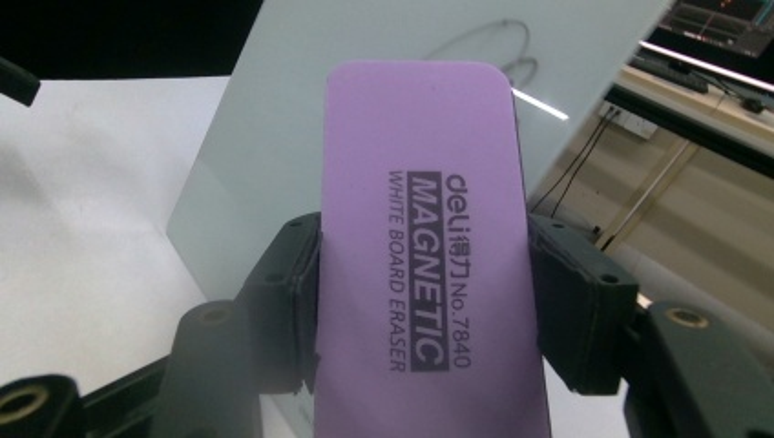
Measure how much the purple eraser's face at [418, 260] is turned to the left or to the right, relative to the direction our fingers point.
2 degrees to the left
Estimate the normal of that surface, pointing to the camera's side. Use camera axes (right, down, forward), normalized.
(-0.02, -0.20, -0.98)
